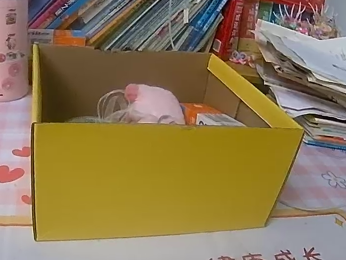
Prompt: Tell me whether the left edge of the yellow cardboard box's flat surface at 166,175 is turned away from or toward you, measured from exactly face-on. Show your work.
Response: Normal (right, down, forward): x=0.30, y=0.49, z=-0.82
Result: Toward.

